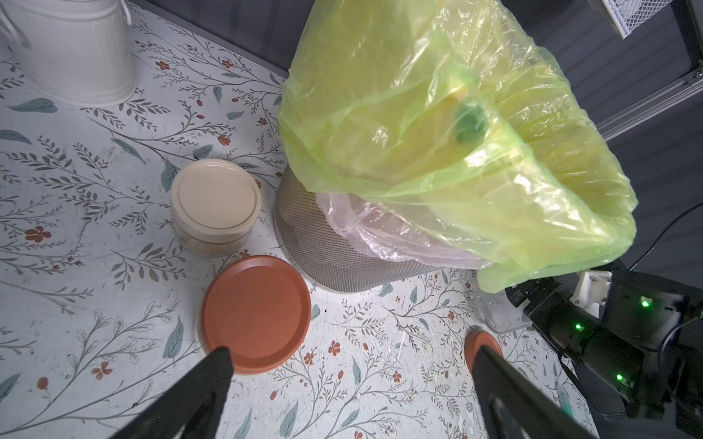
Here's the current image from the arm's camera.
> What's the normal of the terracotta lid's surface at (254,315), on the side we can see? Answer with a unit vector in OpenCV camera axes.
[0.52, -0.39, -0.76]
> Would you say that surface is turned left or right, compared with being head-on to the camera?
right
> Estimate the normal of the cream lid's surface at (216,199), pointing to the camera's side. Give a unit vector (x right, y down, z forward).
[0.55, -0.37, -0.75]
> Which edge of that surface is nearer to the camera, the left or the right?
the left edge
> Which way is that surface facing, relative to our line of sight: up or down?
up
